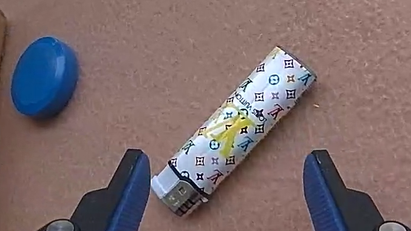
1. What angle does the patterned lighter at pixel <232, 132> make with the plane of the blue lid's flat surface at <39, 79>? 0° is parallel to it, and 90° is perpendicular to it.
1 degree
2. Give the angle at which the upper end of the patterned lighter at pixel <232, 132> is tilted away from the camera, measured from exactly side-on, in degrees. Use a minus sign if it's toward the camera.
-7
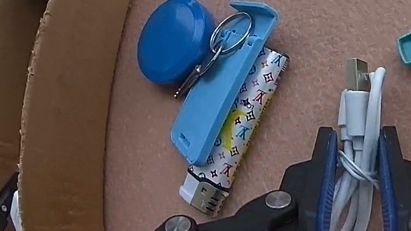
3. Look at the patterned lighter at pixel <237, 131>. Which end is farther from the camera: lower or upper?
Lower
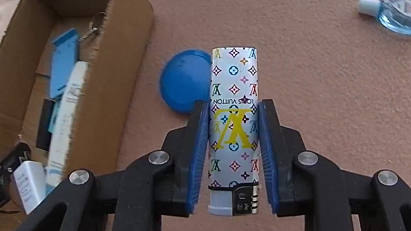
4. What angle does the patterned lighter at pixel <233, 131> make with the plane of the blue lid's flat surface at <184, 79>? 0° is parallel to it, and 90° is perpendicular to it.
6 degrees
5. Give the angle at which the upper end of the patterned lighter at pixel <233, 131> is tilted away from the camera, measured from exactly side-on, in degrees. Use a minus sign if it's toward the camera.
3
